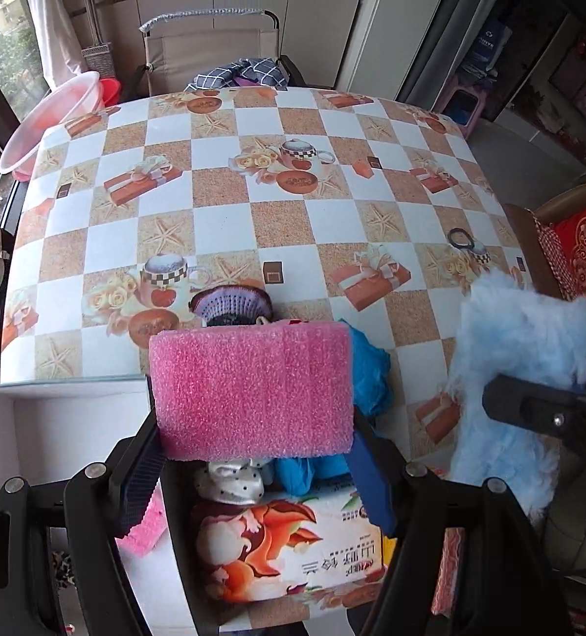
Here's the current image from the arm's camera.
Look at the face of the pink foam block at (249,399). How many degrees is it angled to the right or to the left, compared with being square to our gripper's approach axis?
to the left by 1°
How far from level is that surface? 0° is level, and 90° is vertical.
15°
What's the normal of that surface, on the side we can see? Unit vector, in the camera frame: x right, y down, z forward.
x=0.12, y=-0.01, z=-0.99
